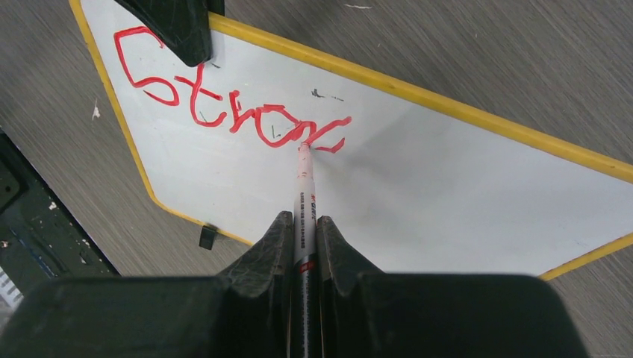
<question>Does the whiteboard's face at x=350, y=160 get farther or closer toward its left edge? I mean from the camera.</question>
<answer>farther</answer>
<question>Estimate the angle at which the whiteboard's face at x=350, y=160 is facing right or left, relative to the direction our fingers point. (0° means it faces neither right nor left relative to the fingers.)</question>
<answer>left by 19°</answer>
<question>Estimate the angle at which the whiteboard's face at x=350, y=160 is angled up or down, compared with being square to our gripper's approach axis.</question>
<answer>0°</answer>
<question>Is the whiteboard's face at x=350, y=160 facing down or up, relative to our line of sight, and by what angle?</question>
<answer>down by 45°</answer>
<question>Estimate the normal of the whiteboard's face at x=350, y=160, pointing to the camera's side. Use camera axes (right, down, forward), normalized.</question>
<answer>[-0.31, 0.72, -0.62]</answer>
